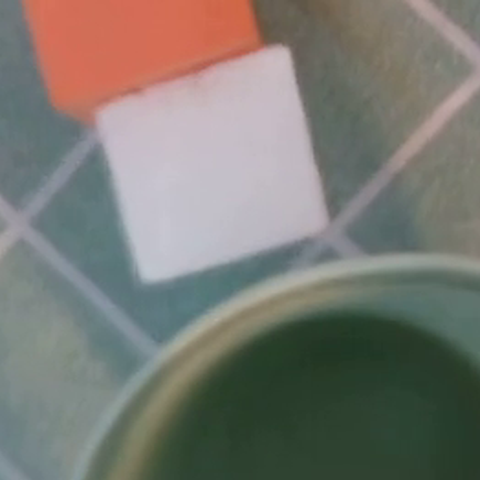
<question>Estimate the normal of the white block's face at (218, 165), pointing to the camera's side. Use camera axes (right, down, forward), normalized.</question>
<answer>(0.03, 0.02, -1.00)</answer>
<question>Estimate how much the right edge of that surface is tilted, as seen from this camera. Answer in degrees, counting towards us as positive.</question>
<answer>0</answer>
